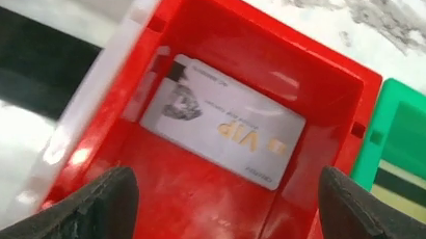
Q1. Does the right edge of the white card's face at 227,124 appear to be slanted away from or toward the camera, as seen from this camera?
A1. Away

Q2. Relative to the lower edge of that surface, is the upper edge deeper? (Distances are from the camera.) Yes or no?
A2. Yes

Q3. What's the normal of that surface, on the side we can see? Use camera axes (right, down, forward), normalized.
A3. [0.16, -0.21, -0.96]

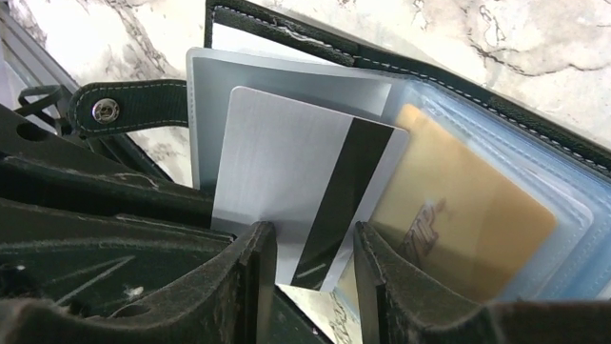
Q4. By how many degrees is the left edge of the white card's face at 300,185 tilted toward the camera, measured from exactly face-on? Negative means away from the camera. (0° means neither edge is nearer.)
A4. -4

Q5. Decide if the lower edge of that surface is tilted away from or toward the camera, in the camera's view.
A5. Away

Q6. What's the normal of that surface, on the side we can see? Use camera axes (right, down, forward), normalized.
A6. [-0.05, 0.58, -0.81]

